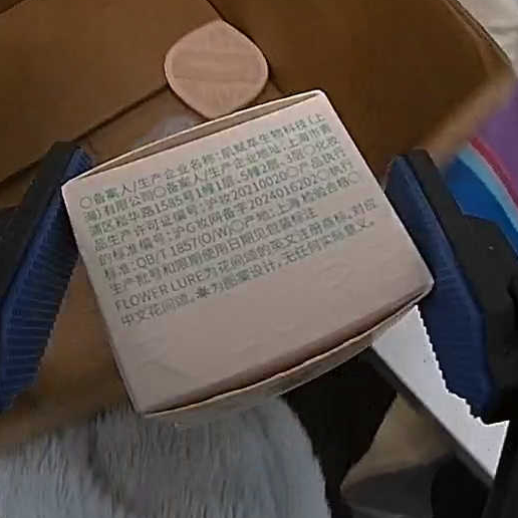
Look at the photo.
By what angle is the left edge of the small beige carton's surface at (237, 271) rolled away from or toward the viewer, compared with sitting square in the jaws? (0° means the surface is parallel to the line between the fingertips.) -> Away by 1 degree
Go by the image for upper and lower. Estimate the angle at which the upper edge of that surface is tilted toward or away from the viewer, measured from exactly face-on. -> Away by 17 degrees
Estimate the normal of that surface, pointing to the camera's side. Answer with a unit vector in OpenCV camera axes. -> (0.03, -0.31, -0.95)
